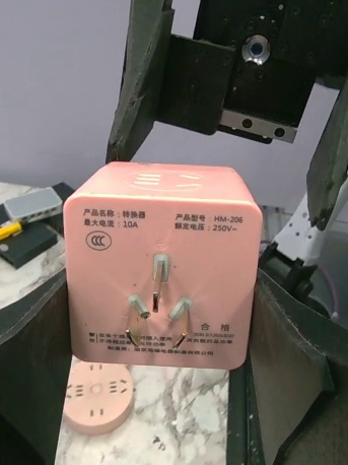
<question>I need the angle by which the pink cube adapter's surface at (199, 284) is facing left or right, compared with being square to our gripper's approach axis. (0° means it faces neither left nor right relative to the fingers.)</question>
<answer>2° left</answer>
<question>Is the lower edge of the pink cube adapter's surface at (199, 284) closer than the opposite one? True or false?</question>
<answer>false</answer>
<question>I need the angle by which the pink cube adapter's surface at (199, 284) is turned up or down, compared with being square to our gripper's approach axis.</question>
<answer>36° up</answer>
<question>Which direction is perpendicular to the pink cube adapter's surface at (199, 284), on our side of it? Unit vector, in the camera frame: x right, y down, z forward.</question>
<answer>(-0.04, 0.26, -0.96)</answer>
